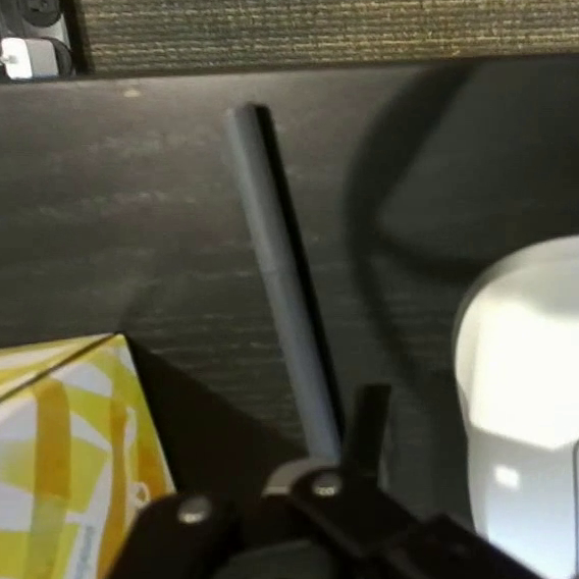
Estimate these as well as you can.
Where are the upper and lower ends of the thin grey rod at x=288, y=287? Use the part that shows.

x=241, y=104 and x=332, y=459

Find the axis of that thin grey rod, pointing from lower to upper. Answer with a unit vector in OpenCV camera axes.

[-0.23, -0.95, -0.19]

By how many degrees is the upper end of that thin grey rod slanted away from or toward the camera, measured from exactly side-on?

Toward by 11 deg.

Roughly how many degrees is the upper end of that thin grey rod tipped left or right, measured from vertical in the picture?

Left by 14 deg.

